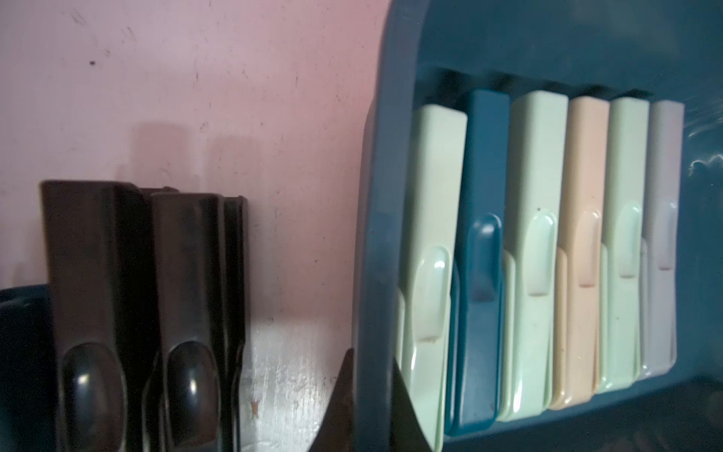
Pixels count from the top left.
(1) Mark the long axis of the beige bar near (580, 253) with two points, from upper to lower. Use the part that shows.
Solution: (589, 95) and (570, 416)
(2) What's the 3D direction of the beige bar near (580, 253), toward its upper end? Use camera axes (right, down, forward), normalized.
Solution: x=0.02, y=-1.00, z=-0.06
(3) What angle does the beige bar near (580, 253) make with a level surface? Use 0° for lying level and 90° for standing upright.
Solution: 1 degree
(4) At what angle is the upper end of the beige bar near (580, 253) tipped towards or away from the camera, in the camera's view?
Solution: Towards by 7 degrees
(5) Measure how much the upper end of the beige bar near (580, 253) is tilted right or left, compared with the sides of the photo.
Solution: Right by 3 degrees
